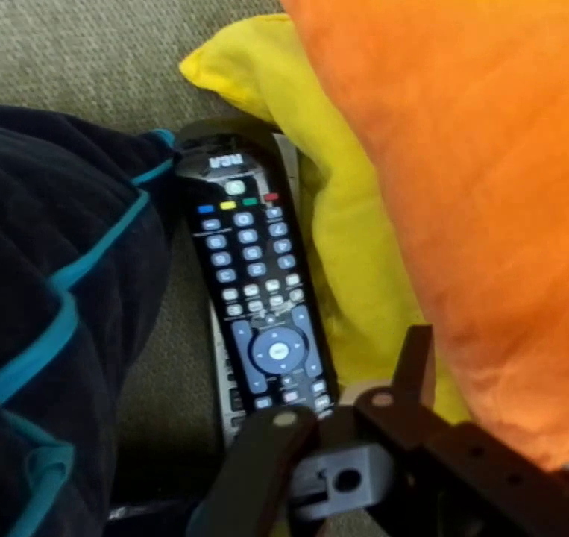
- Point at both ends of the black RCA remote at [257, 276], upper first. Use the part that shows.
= [216, 119] and [297, 425]
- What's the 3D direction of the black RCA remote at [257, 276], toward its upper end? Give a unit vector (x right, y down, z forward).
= x=-0.23, y=-0.96, z=-0.17
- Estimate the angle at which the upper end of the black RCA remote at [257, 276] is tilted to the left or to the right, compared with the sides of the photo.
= to the left by 15°
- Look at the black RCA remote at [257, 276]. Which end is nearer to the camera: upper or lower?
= the upper end
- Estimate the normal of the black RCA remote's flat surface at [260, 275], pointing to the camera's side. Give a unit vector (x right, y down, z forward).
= x=0.01, y=0.19, z=-0.98
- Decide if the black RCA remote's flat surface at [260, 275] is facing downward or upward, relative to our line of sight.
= downward
